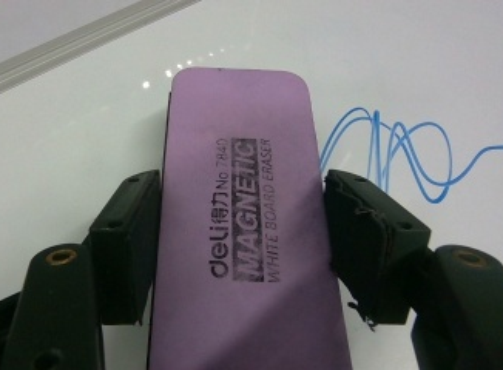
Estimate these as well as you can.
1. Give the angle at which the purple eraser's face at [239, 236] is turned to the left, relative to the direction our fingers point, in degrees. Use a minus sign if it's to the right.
-2
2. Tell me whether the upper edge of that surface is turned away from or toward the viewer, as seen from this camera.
away
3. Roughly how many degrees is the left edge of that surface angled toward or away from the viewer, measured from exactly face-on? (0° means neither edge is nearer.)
6° toward
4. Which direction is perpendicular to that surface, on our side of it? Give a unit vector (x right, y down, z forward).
(0.14, -0.44, -0.89)
